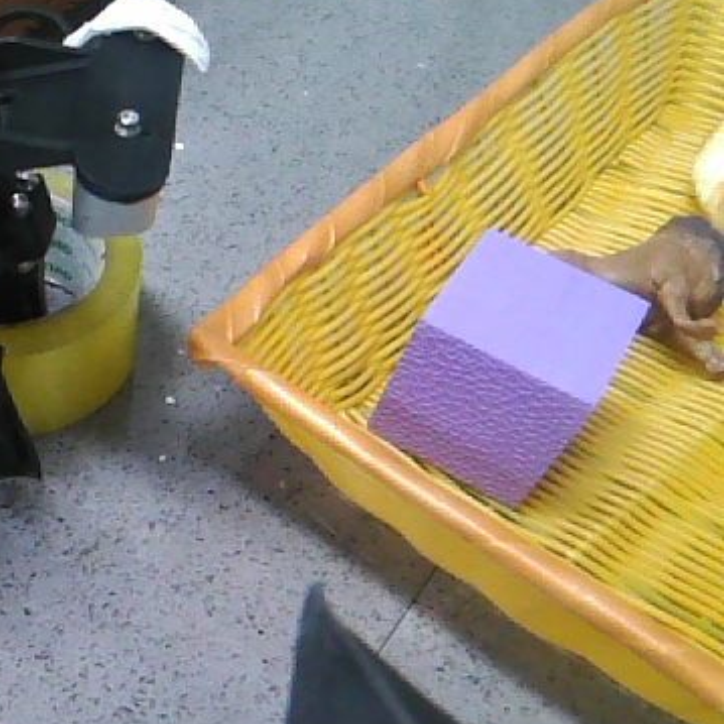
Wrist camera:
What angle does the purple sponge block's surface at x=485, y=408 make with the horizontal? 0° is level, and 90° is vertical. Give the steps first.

Normal (right, down, forward): [-0.44, 0.55, -0.71]
Up: [0.22, -0.67, -0.71]
Result: 88 deg

